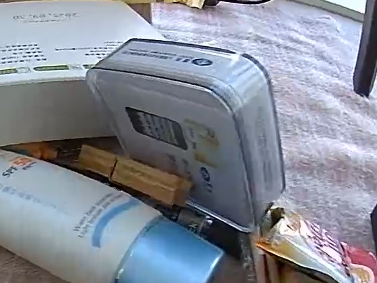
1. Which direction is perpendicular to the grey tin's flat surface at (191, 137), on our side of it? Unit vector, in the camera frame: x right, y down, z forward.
(-0.59, 0.60, -0.54)
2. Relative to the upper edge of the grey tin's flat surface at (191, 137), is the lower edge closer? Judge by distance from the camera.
No
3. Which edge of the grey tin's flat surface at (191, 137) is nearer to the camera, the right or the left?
Right
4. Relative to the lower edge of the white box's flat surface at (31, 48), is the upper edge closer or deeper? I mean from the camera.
Deeper
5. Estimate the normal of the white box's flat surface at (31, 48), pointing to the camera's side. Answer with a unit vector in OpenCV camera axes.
(0.28, -0.79, -0.54)
